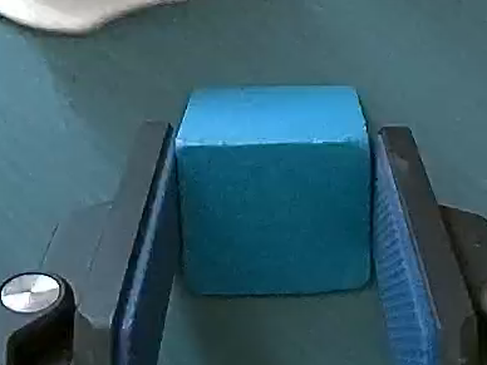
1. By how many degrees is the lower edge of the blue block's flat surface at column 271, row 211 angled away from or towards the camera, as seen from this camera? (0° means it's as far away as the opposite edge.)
away by 25 deg
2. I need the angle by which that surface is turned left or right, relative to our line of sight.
0 deg
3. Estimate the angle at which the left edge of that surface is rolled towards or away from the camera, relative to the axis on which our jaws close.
0 deg
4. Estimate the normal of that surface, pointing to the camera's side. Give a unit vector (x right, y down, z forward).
x=-0.03, y=0.38, z=-0.92
